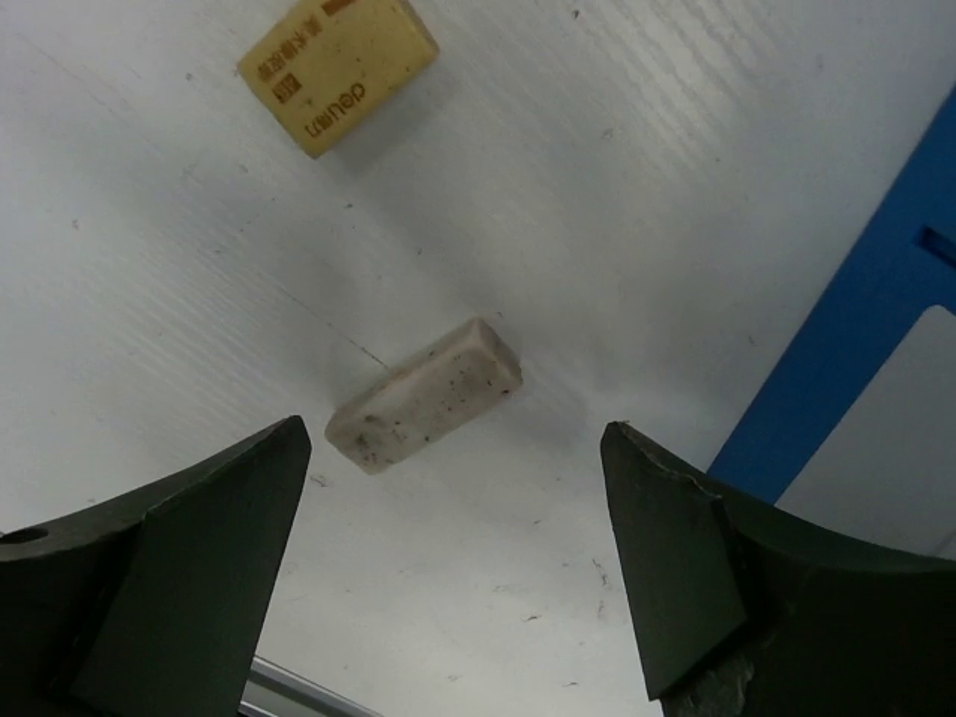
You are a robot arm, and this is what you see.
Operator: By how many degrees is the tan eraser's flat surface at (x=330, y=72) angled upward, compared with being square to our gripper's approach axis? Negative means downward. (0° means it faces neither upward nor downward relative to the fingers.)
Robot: 17
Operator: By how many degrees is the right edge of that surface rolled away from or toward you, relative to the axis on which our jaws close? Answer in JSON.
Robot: {"direction": "toward", "degrees": 2}
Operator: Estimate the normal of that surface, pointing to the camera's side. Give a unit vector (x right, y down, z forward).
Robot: x=-0.05, y=0.55, z=-0.84
